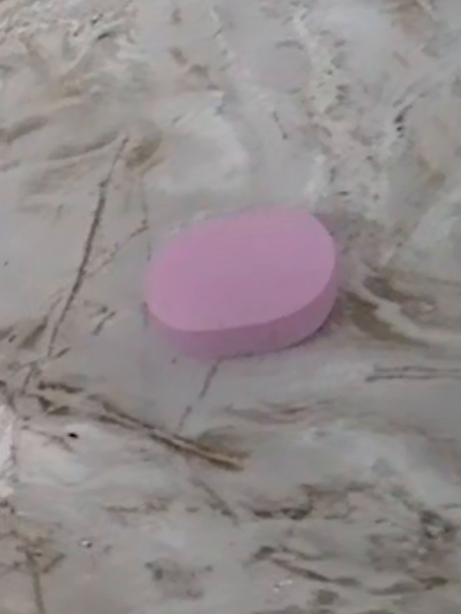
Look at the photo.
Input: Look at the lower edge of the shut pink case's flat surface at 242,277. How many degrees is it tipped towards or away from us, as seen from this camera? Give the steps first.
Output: Normal (right, down, forward): [-0.15, -0.51, -0.85]
Result: towards by 32 degrees
